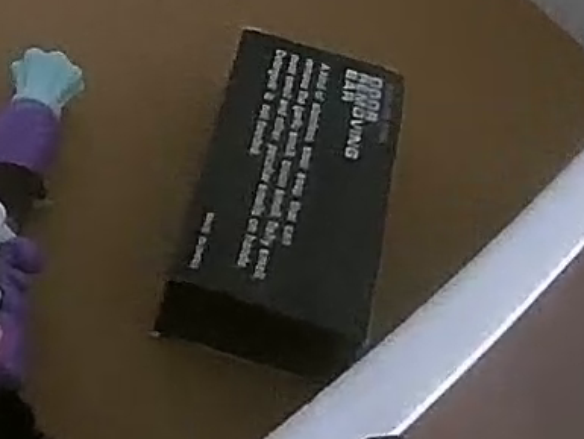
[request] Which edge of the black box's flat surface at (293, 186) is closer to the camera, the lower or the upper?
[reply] the lower edge
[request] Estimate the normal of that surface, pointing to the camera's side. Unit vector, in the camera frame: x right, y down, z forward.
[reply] (0.21, -0.54, -0.82)
